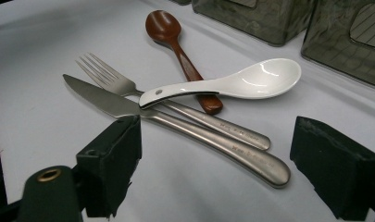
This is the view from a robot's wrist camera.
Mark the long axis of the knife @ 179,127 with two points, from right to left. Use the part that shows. 292,170 and 60,81
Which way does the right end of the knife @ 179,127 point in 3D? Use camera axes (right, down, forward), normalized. [0.87, 0.30, -0.40]
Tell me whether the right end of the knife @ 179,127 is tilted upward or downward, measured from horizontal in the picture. down
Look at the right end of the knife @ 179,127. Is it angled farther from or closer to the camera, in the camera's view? closer
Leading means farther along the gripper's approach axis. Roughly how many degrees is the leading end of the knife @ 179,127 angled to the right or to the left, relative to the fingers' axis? 63 degrees left
